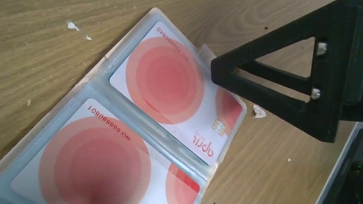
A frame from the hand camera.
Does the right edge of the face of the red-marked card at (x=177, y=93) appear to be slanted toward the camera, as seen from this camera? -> Nope.
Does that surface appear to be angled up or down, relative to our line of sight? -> Up.
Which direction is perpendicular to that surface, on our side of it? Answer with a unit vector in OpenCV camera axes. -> [0.52, -0.25, -0.82]
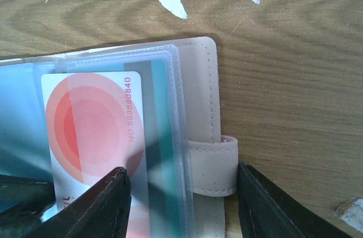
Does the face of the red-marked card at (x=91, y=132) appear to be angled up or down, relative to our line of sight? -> Down.
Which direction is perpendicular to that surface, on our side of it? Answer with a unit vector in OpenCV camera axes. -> [-0.34, 0.23, -0.91]
